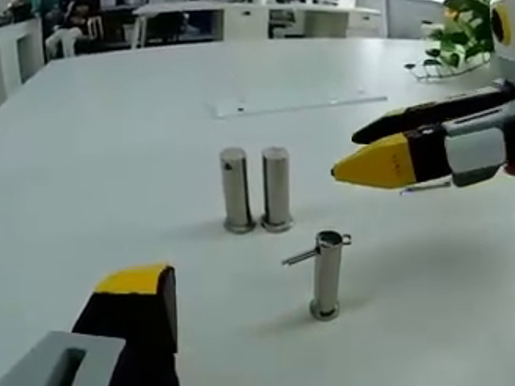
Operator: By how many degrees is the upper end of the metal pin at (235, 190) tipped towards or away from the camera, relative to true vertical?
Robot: away by 1 deg
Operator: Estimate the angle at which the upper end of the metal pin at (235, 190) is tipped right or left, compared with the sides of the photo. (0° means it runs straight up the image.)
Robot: left by 6 deg
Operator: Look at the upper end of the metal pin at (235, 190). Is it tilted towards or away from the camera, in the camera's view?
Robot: towards
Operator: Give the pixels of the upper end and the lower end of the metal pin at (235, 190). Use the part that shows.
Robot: (232, 148) and (240, 233)
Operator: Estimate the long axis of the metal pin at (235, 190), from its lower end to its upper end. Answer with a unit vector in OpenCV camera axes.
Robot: x=-0.04, y=-0.83, z=-0.56
